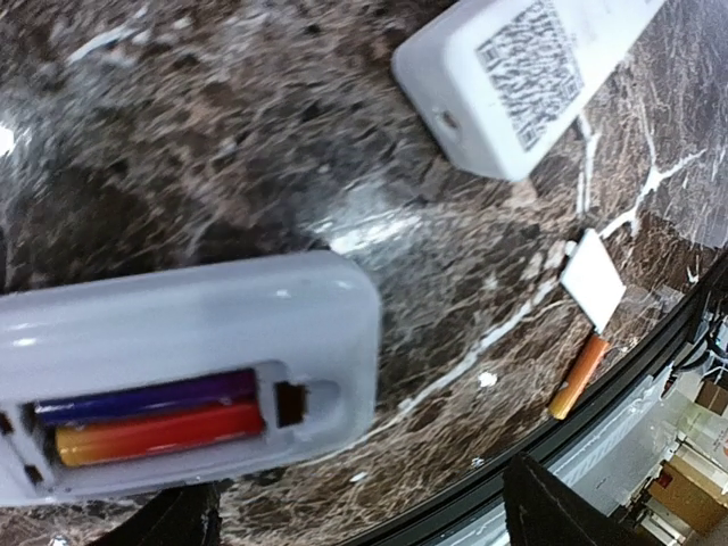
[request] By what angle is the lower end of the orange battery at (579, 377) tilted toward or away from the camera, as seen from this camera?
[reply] Away from the camera by 3°.
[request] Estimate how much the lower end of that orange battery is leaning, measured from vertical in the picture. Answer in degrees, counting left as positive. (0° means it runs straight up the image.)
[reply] 31
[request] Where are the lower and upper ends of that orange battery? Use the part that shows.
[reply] (554, 416) and (601, 337)
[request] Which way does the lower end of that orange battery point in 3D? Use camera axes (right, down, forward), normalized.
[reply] (-0.48, 0.87, 0.09)
